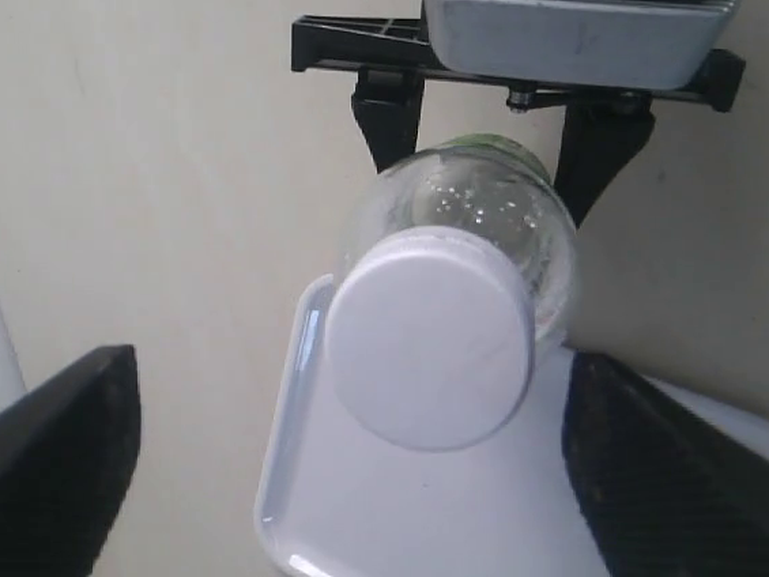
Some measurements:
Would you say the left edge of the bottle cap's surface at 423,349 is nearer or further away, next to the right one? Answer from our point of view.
further away
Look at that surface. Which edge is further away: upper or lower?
lower
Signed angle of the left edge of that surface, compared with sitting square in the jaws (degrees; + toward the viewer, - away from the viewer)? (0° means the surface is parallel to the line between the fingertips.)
-19
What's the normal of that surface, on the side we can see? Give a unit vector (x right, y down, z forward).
(-0.28, 0.17, -0.94)
